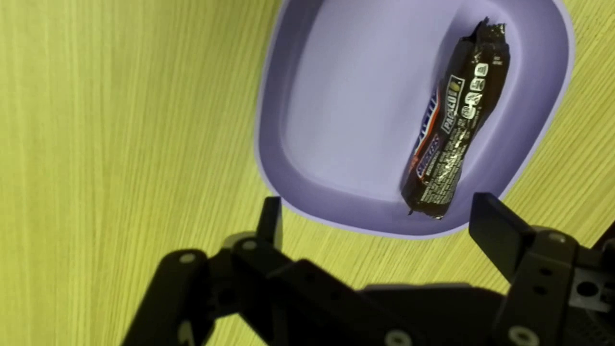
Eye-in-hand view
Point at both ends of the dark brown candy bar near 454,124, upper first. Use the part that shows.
500,21 and 414,214
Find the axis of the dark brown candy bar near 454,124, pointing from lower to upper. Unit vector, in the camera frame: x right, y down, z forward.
x=0.21, y=-0.85, z=-0.48
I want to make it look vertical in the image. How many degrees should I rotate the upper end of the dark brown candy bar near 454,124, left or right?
turn it 24° left
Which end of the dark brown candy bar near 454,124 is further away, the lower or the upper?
lower
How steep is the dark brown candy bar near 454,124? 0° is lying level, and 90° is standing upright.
2°
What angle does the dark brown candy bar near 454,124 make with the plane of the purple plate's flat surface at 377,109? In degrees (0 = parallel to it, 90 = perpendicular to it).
2°
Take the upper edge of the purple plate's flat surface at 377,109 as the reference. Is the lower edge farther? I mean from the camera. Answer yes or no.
yes
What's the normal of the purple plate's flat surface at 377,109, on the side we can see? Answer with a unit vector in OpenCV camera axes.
x=0.01, y=0.46, z=-0.89
